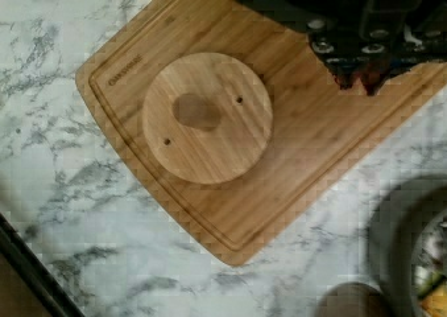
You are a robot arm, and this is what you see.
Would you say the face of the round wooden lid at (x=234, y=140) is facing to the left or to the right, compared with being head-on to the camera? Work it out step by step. Normal (right, down, forward): (-0.22, -0.03, -0.98)
Result: left
